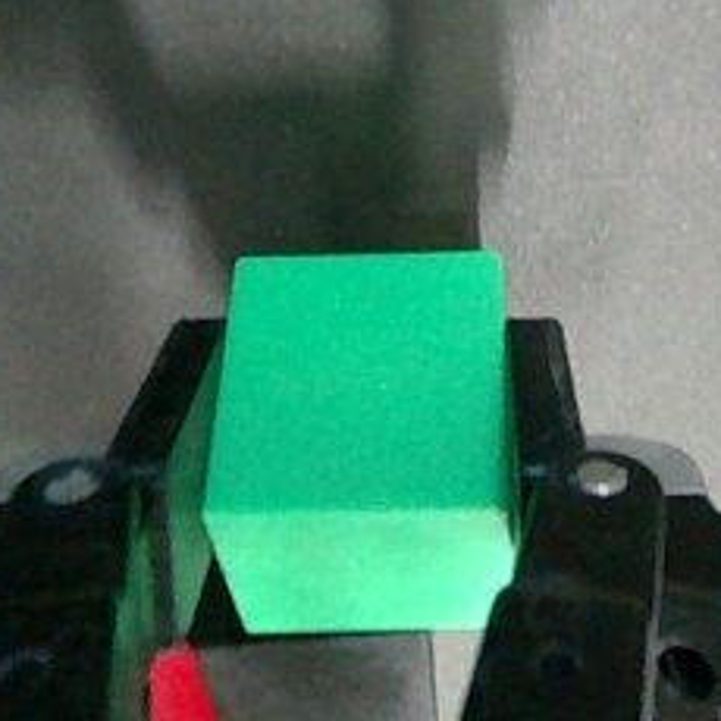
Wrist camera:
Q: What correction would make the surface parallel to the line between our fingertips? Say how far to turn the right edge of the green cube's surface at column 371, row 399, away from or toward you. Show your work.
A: Normal (right, down, forward): x=-0.05, y=-0.57, z=-0.82
Line between the fingertips: x=1.00, y=-0.01, z=-0.08
Result: turn it toward me by 1°
